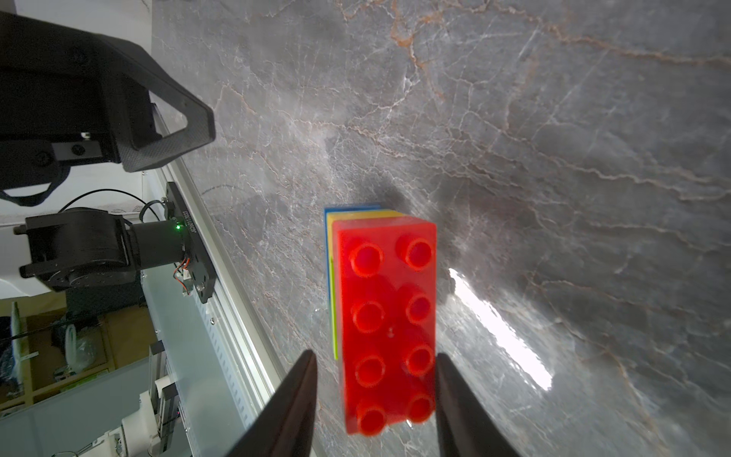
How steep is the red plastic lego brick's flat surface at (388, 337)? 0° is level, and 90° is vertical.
49 deg

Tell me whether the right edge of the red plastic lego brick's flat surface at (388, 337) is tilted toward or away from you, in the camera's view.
Away

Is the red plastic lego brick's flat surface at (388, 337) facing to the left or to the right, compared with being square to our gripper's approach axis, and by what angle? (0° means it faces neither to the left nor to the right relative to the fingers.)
Right by 10 deg

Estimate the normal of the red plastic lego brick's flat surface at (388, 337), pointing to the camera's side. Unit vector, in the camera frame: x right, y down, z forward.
(0.12, 0.04, -0.99)

